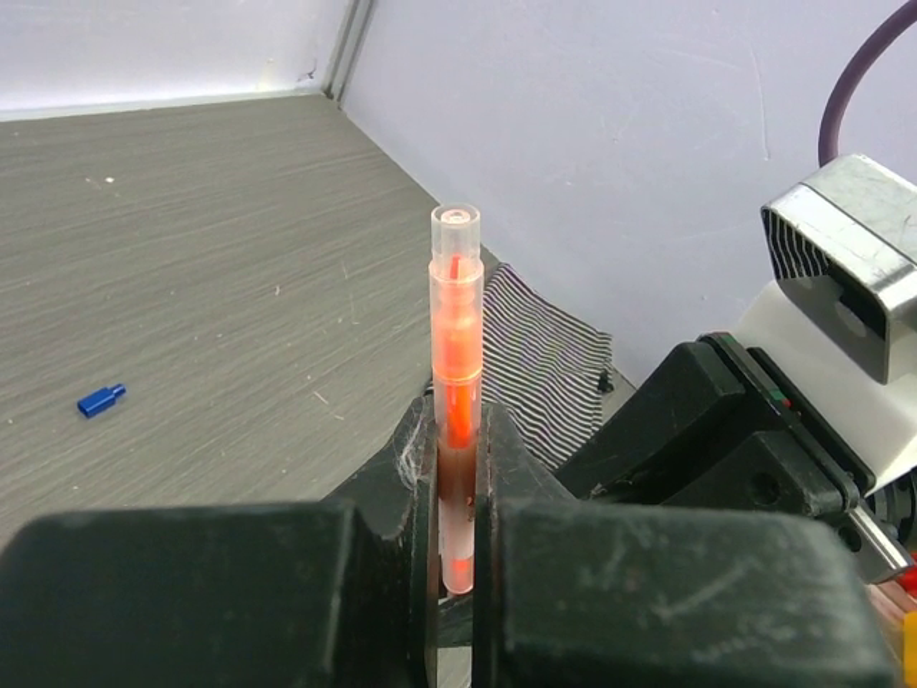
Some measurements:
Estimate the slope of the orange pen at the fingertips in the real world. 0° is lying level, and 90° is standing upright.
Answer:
61 deg
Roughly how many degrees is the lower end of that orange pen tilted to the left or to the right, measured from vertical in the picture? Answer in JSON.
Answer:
{"direction": "none", "degrees": 0}
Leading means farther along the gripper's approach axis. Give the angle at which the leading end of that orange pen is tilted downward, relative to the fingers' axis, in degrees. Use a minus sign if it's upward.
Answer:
-71
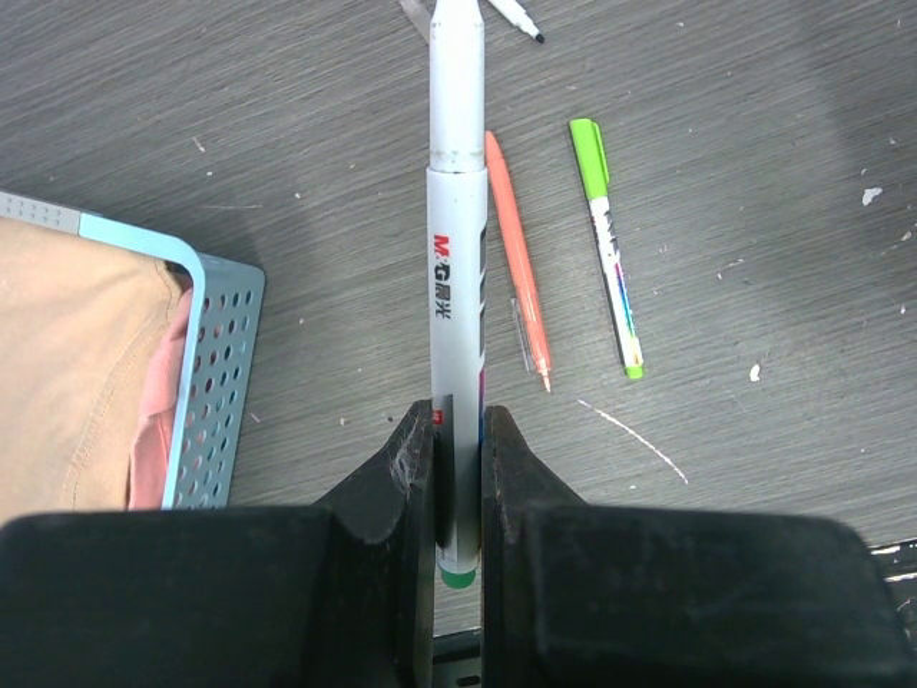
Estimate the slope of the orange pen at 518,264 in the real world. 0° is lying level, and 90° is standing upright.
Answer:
2 deg
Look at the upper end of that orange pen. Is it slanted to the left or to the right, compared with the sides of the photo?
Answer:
left
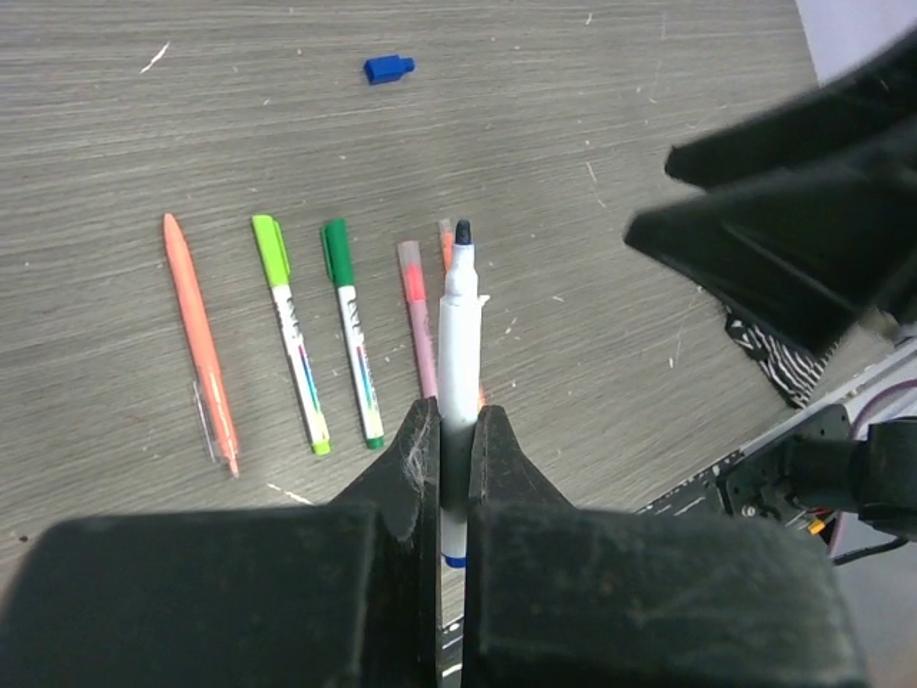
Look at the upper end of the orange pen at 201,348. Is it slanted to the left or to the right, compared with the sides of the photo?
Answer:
left
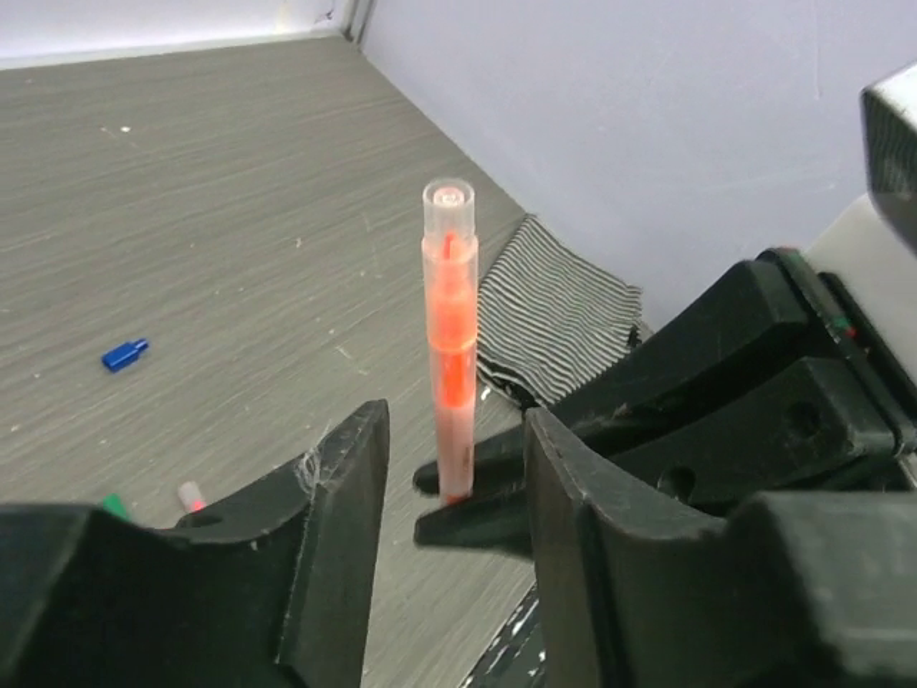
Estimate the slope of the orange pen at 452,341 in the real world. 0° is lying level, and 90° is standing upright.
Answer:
65 deg
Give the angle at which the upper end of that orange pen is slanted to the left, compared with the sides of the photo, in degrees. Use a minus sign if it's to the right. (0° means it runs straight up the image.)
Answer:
1
